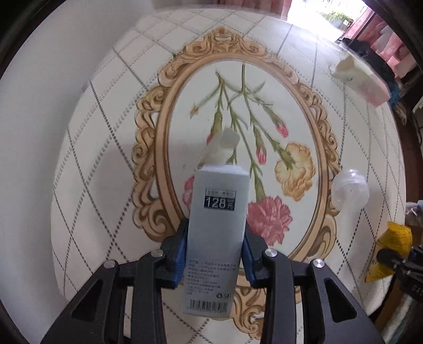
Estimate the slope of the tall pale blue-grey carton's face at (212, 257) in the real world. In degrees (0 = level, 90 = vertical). 3°.
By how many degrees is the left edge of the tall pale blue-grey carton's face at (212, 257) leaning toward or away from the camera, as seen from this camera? 2° away.
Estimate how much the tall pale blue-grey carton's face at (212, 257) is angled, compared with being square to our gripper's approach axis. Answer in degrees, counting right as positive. -3
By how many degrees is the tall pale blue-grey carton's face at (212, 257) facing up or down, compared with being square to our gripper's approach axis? 26° up.
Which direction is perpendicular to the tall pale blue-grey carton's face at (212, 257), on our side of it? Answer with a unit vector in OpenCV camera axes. x=-0.05, y=-0.24, z=-0.97
